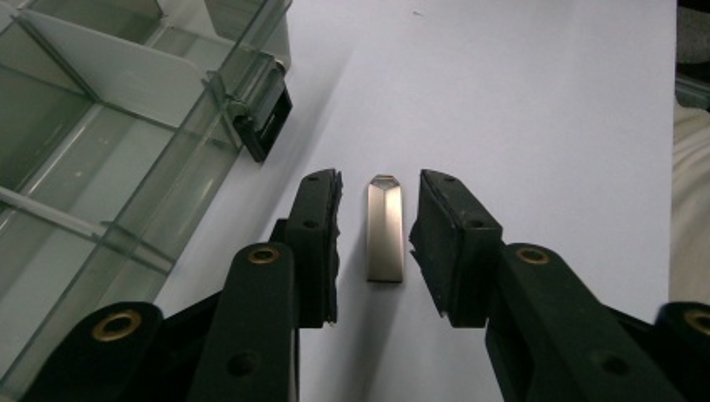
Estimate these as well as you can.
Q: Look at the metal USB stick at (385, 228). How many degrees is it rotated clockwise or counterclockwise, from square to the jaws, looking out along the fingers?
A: 4 deg CW
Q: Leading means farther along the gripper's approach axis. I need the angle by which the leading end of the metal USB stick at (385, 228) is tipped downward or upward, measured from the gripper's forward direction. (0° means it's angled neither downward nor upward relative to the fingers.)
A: 46 deg up
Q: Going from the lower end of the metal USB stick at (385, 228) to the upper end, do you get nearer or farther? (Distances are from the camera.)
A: farther
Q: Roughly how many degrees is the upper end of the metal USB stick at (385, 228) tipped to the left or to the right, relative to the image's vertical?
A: 1 deg right
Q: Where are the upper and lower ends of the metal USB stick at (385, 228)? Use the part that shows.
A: (385, 174) and (384, 282)
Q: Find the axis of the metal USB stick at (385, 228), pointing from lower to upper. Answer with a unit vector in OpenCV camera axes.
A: x=0.05, y=-0.89, z=0.45
